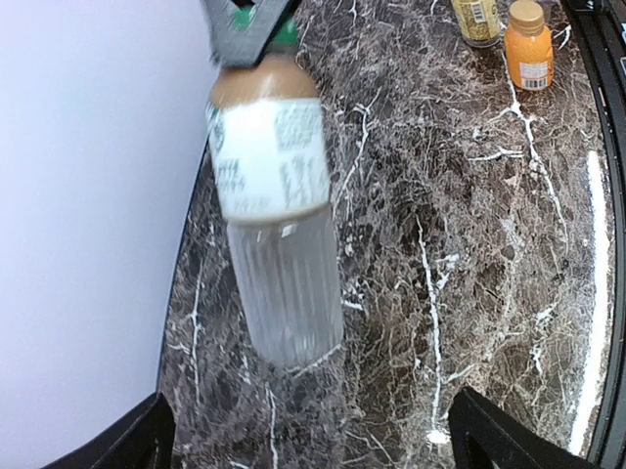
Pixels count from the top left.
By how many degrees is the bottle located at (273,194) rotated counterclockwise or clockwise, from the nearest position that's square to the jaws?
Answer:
Counterclockwise by 6 degrees
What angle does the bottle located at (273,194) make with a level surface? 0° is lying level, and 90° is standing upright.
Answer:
36 degrees
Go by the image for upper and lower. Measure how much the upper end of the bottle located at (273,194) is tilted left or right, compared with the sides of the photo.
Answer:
Left by 9 degrees
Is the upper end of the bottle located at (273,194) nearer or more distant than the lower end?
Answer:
Nearer
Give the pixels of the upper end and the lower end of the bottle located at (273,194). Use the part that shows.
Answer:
(250,22) and (302,365)
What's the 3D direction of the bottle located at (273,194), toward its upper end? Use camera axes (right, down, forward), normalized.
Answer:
(-0.11, -0.93, -0.36)
